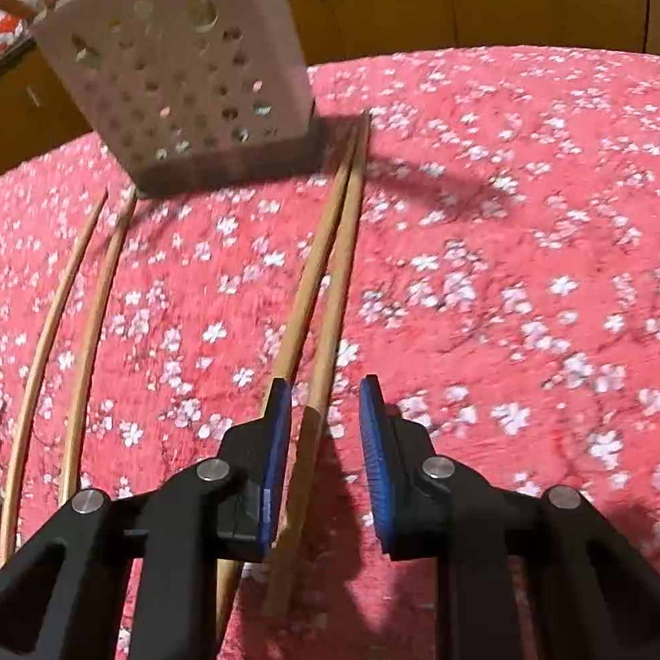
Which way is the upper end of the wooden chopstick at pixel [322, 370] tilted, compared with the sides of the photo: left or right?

right

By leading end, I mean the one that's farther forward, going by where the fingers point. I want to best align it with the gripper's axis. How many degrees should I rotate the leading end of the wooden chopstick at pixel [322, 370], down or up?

turn it down by 41 deg

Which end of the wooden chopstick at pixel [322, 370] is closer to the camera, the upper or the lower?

lower

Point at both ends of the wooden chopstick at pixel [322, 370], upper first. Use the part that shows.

[367, 117] and [274, 619]

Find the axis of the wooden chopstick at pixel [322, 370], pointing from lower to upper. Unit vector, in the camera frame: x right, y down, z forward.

(0.16, -0.87, 0.47)

